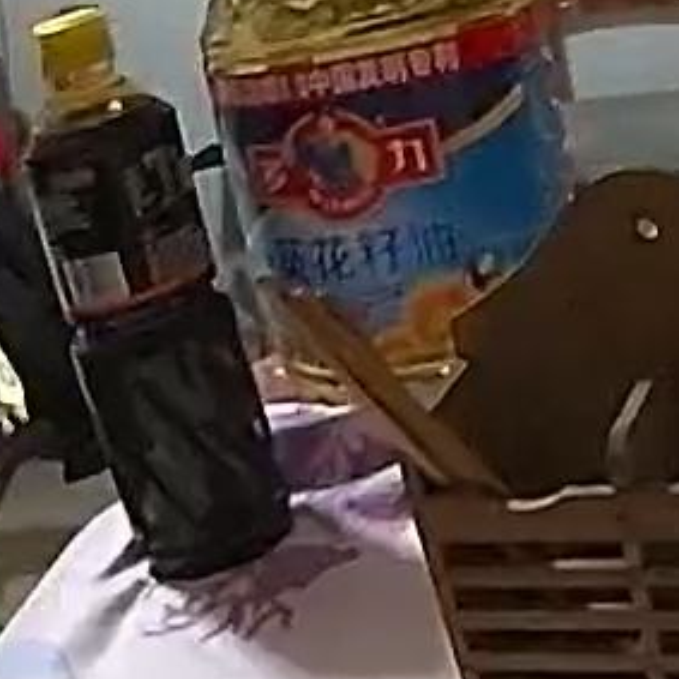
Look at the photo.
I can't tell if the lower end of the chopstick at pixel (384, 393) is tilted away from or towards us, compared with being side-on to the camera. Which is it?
away
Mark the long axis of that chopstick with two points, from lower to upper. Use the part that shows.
(490, 505) and (279, 281)
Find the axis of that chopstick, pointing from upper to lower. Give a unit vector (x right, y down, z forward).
(0.62, 0.66, 0.42)
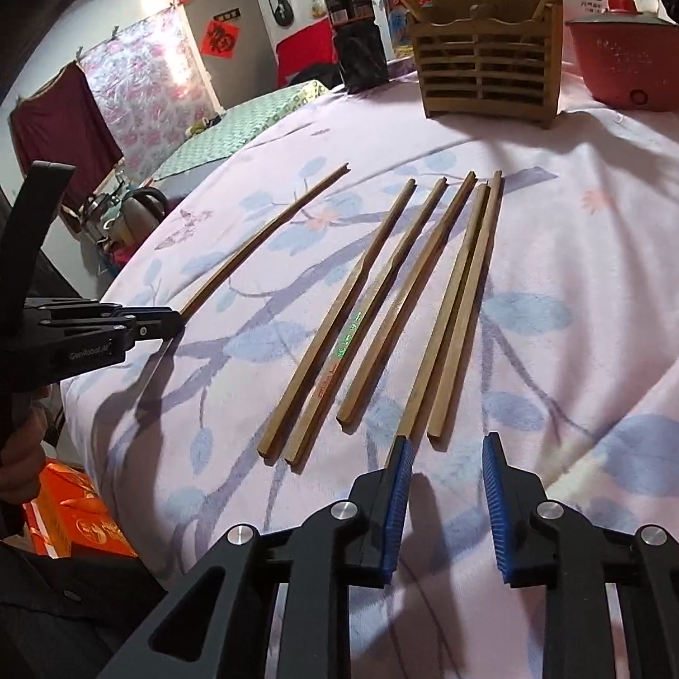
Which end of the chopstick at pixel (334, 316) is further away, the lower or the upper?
upper
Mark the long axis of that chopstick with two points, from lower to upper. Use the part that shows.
(265, 459) and (418, 182)
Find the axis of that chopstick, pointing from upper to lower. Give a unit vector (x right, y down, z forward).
(-0.42, 0.81, -0.41)
